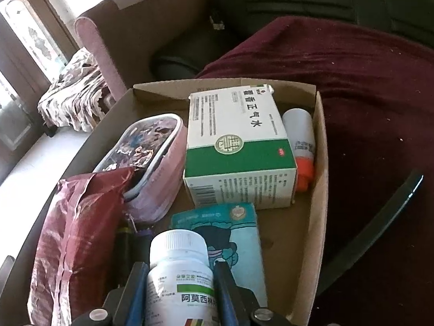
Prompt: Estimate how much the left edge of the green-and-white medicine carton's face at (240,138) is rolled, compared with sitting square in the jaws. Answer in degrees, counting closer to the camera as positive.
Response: -16

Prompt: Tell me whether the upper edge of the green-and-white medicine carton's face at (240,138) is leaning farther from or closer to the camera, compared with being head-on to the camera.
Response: Farther

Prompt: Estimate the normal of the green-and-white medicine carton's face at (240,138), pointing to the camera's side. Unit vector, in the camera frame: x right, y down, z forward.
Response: x=-0.15, y=-0.66, z=-0.73

